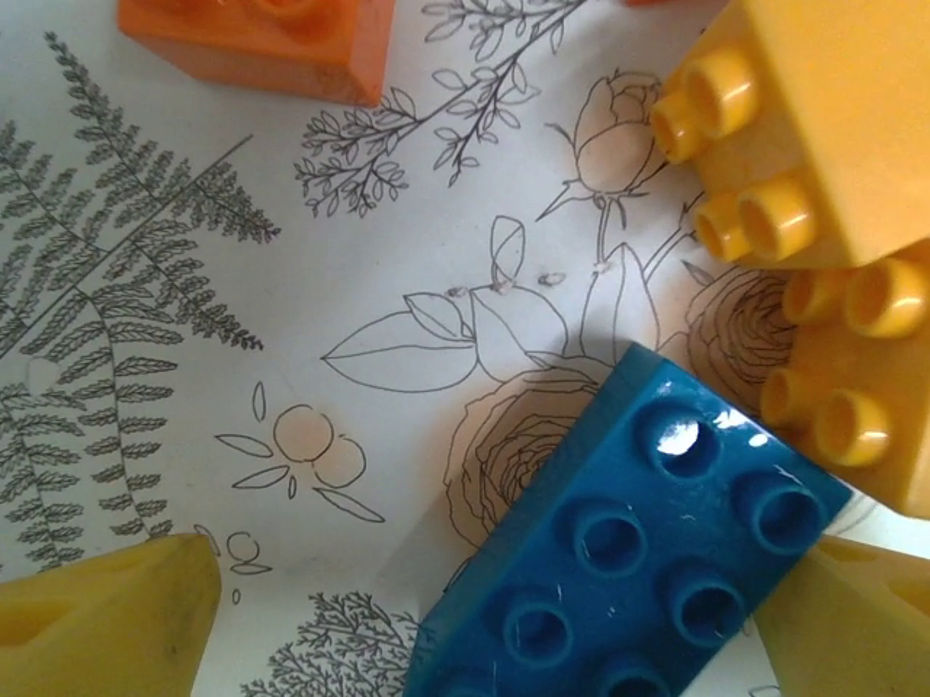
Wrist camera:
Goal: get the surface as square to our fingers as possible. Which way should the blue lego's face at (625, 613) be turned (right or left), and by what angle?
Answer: turn it 4 degrees right
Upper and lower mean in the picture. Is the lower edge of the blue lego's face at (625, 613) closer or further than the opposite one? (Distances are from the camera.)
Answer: further
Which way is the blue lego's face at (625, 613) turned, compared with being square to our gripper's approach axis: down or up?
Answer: up
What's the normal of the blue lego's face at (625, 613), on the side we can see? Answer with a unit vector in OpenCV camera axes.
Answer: [-0.08, 0.12, -0.99]
